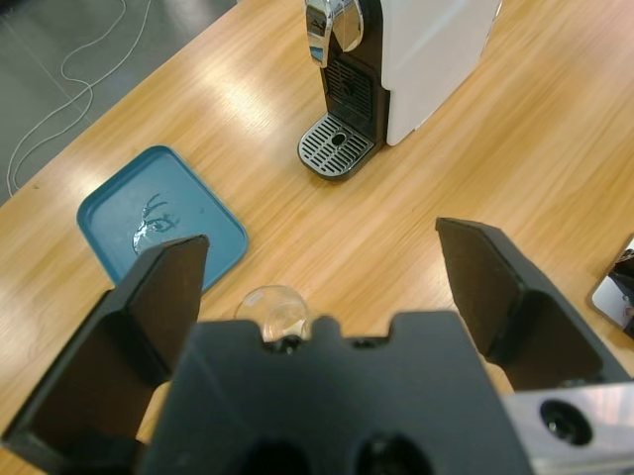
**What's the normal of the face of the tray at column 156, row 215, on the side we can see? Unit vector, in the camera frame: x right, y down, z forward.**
x=-0.15, y=-0.34, z=-0.93

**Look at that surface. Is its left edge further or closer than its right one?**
further

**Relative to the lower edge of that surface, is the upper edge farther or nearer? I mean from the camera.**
farther

